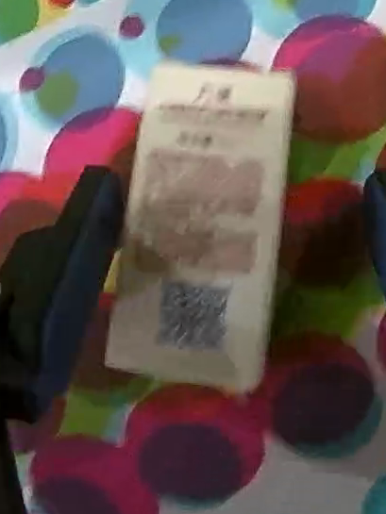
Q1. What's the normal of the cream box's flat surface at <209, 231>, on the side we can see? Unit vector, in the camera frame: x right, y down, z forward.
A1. x=-0.15, y=0.00, z=-0.99

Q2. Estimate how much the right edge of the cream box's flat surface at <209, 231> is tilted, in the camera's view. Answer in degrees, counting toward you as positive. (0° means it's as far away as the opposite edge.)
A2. 7

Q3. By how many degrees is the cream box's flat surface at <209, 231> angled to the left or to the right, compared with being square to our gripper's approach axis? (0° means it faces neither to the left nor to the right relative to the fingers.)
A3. To the left by 6°

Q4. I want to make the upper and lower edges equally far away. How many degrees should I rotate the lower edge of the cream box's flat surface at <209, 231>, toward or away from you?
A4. Turn it away from me by 2°

